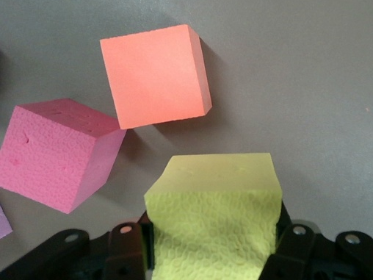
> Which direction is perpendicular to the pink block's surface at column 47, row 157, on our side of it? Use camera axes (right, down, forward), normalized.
x=-0.17, y=0.19, z=-0.97
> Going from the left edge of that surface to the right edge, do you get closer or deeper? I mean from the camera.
Closer.
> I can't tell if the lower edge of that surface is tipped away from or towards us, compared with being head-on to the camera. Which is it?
Away.
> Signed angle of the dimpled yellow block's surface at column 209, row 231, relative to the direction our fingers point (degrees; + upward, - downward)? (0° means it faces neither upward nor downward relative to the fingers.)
0
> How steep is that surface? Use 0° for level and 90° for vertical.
1 degree.
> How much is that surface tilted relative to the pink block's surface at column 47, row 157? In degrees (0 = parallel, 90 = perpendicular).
1 degree.
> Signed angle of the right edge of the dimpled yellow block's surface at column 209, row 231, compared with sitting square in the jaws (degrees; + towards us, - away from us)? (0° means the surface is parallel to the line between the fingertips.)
0
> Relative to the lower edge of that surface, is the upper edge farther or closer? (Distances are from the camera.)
Closer.
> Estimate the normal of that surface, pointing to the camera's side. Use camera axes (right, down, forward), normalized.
x=-0.18, y=0.20, z=-0.96
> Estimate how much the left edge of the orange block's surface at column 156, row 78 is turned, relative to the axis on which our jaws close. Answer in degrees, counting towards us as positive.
0
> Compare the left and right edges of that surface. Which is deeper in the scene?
Left.
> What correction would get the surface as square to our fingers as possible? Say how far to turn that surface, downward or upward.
Turn it 1 degree up.
